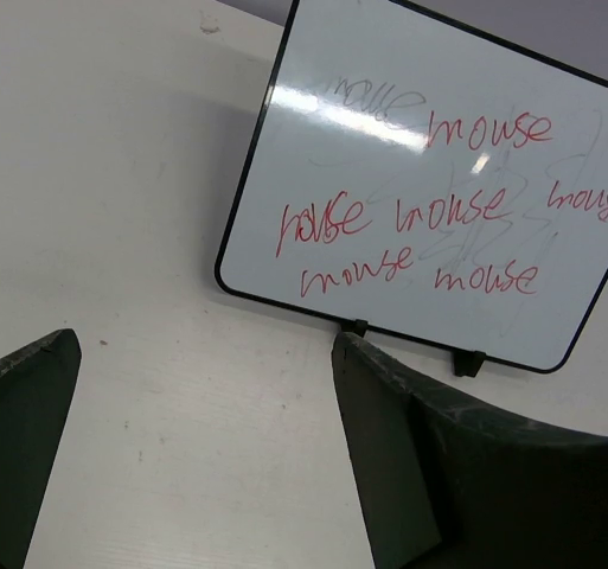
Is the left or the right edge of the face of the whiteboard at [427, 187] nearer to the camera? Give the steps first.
Normal (right, down, forward): [0.27, 0.27, -0.92]
Result: left

